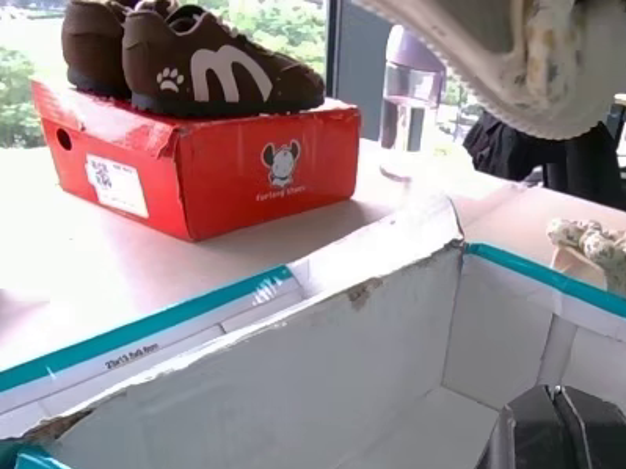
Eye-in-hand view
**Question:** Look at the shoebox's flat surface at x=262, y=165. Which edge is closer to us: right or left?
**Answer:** the left edge

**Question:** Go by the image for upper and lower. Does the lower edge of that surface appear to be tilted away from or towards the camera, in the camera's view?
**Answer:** away from the camera

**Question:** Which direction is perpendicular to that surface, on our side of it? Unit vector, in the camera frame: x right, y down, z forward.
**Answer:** [0.73, 0.21, -0.65]

